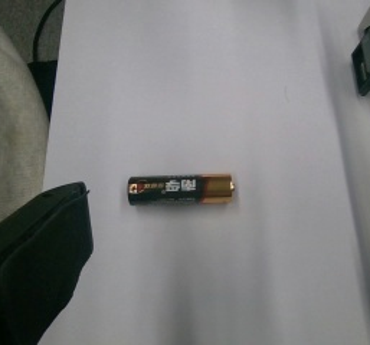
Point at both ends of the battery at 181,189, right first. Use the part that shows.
234,188 and 127,191
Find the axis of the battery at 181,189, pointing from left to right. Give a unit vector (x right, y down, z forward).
[1.00, -0.03, -0.04]
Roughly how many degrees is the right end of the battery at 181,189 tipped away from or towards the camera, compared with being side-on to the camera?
3 degrees towards
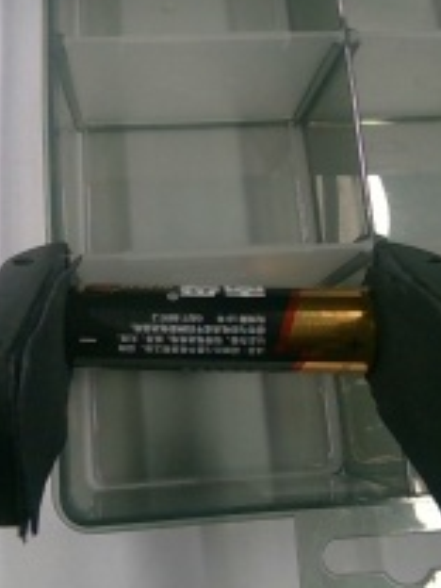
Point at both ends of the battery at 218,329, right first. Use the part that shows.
374,333 and 68,326
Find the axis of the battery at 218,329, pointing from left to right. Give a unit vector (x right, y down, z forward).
[1.00, 0.02, 0.03]
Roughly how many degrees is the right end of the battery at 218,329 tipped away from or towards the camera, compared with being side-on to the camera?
2 degrees away
